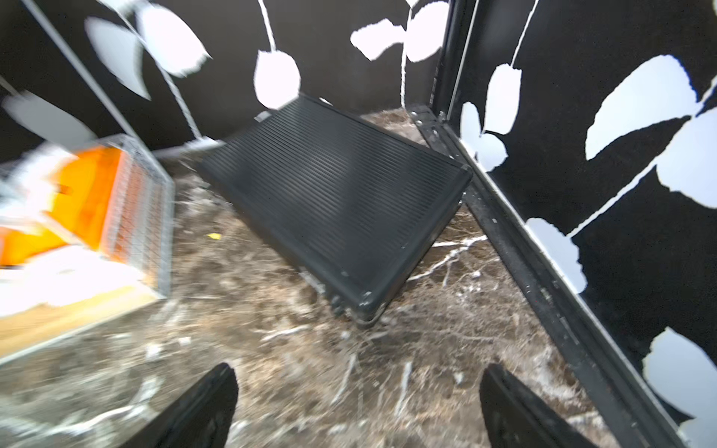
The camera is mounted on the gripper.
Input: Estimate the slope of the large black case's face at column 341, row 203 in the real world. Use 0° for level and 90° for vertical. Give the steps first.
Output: Normal (right, down, forward): (-0.06, -0.59, -0.80)
Up: (-0.05, -0.61, -0.79)
Result: 1 degree
